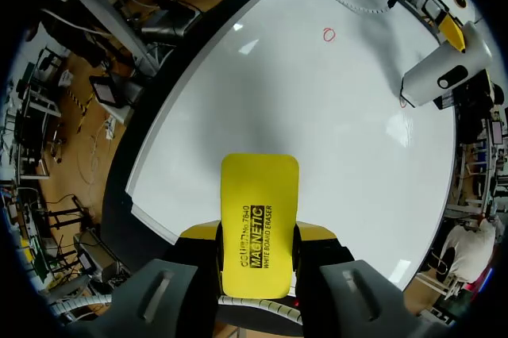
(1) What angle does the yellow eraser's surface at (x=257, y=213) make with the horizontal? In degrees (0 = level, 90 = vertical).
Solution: 9°
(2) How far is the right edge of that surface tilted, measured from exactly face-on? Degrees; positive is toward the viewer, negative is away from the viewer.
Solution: -4
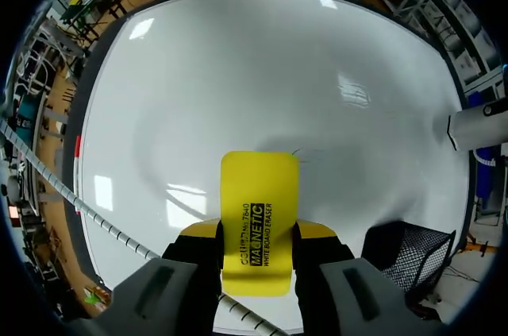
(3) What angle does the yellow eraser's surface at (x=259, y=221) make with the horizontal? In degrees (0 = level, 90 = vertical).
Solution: 1°
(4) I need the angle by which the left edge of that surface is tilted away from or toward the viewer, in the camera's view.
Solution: 0°
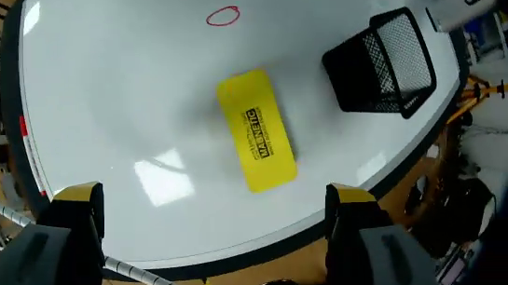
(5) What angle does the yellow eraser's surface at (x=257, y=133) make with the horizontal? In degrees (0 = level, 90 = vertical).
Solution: 2°
